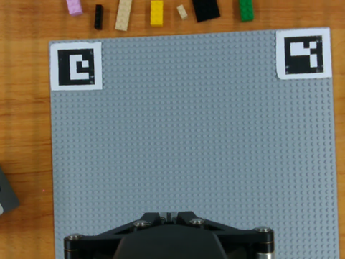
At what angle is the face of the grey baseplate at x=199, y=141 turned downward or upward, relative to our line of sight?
0 degrees

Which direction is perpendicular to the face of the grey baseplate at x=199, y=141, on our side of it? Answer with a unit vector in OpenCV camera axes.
x=-0.05, y=-0.03, z=-1.00

